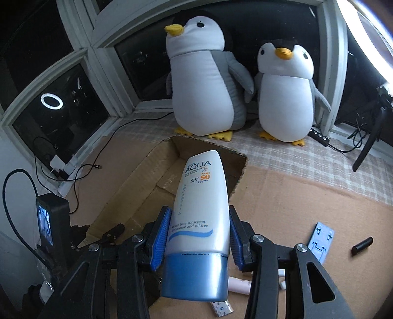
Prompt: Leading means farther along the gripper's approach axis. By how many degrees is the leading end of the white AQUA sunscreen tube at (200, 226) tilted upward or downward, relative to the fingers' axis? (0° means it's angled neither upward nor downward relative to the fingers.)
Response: upward by 29 deg

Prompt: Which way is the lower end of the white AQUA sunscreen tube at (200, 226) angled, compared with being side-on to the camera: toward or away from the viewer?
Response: toward the viewer

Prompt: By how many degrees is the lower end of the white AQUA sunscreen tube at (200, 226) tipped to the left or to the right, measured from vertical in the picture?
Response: to the left by 8 deg

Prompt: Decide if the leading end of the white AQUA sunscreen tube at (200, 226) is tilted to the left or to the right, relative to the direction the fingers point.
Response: to the right

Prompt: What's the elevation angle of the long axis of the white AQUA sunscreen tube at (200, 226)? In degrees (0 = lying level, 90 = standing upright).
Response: 10 deg

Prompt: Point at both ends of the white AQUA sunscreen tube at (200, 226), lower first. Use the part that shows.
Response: (189, 300) and (209, 150)

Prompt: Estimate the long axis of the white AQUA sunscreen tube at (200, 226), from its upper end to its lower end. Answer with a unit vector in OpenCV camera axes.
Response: x=-0.13, y=0.63, z=-0.76

